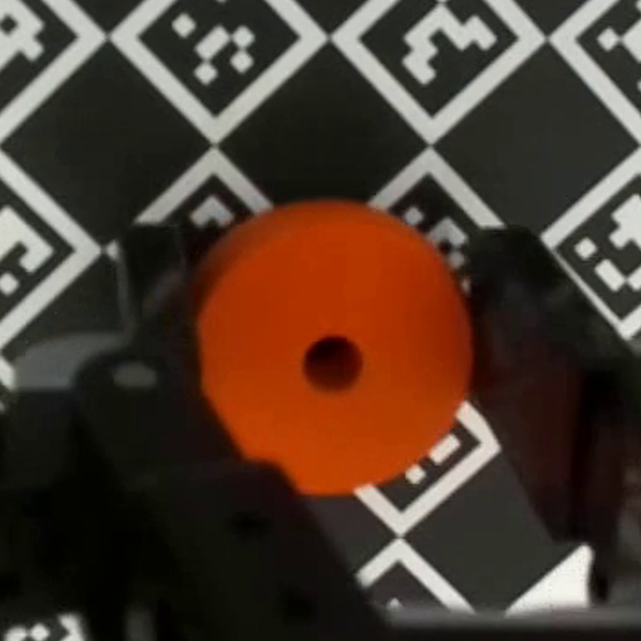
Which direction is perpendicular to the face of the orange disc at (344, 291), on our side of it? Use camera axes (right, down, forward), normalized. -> [0.17, 0.35, -0.92]
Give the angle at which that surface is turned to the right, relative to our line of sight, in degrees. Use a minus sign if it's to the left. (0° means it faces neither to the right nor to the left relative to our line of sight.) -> 11
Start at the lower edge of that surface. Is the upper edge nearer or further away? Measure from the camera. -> nearer
